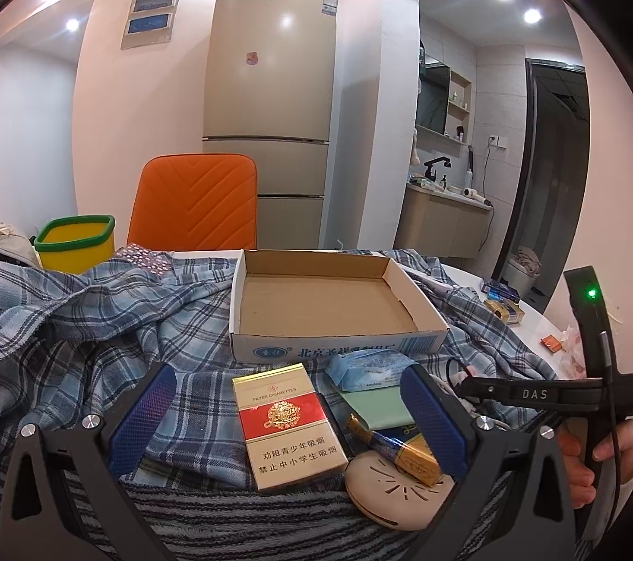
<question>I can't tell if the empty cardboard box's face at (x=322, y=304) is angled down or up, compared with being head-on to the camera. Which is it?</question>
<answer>Up</answer>
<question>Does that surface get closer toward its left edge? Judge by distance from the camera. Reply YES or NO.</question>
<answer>YES</answer>
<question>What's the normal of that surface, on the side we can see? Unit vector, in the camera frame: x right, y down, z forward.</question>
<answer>[0.15, -0.85, -0.51]</answer>
